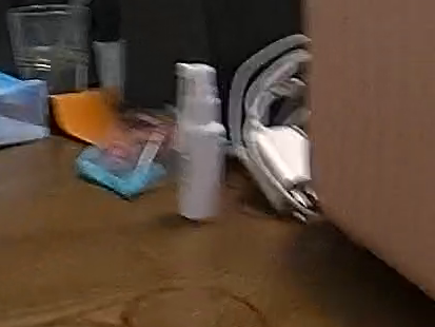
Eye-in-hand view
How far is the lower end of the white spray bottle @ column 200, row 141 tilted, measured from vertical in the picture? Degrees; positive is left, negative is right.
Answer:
-3
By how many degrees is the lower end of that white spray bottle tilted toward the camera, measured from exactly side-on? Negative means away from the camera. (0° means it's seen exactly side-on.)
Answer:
-6
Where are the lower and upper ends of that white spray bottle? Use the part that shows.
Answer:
column 202, row 220 and column 195, row 63
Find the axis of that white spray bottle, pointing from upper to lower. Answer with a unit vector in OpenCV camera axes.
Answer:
(0.03, 0.99, 0.14)
